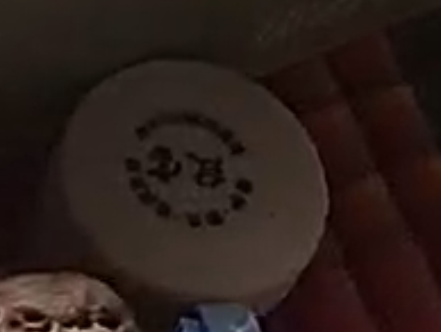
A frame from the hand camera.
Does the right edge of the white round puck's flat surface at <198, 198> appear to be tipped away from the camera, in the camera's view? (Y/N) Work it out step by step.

Normal (right, down, forward): x=0.33, y=-0.49, z=-0.81
Result: Y

